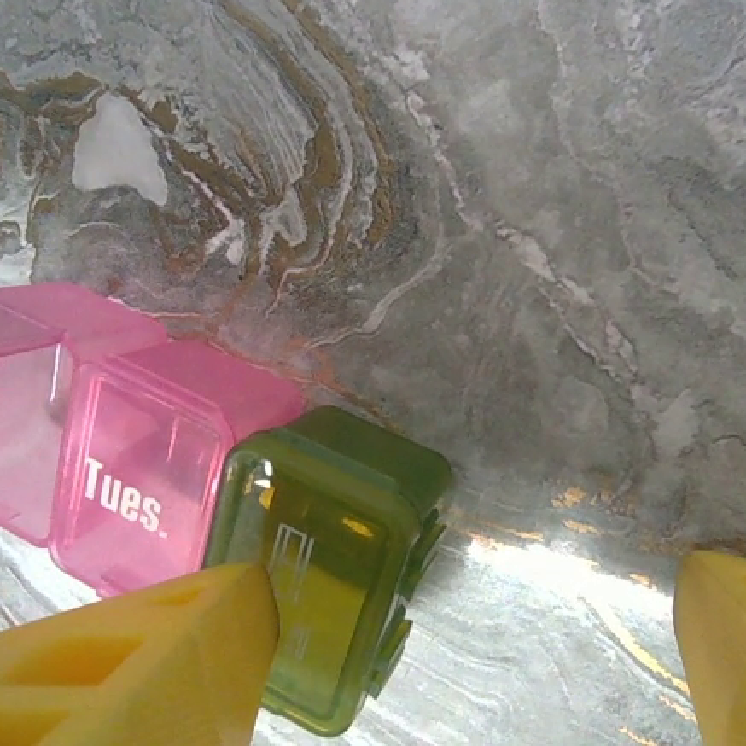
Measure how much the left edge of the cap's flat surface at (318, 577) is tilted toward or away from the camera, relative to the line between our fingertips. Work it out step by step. Normal (right, down, forward): [-0.36, 0.25, -0.90]
Line between the fingertips: [0.99, -0.02, -0.14]
Result: away from the camera by 13 deg
